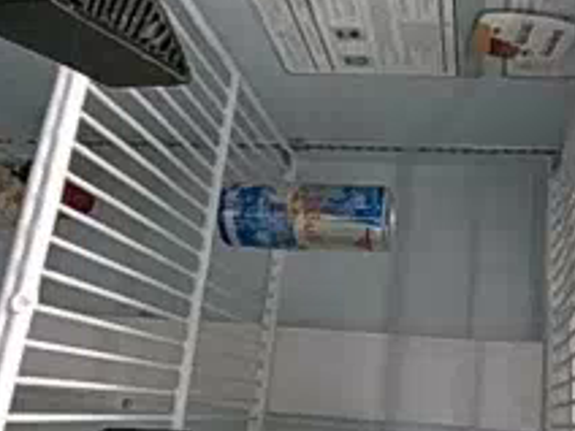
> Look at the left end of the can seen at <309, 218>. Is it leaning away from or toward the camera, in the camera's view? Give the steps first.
Ends: left <221, 216>; right <394, 220>
Axis, right to left (right, down, forward): [-0.95, -0.02, 0.31]
Result: away from the camera
